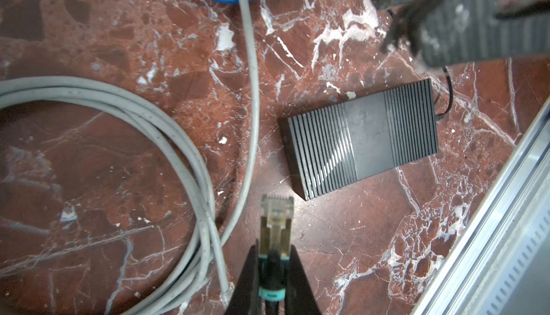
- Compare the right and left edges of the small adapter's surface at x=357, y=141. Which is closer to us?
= left
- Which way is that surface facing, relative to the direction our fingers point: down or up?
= up
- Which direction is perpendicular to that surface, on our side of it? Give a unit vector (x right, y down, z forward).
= [0.23, 0.14, -0.96]
